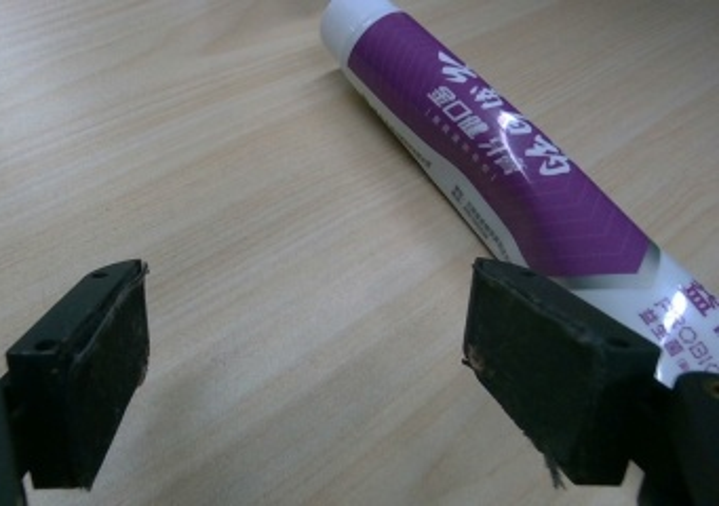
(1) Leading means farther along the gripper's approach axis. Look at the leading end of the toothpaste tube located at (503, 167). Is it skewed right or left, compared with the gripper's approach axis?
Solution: left
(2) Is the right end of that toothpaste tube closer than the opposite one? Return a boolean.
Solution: true
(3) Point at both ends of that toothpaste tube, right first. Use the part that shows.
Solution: (718, 372) and (330, 3)
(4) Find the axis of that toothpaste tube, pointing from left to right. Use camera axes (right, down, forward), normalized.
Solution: (0.57, 0.76, -0.32)
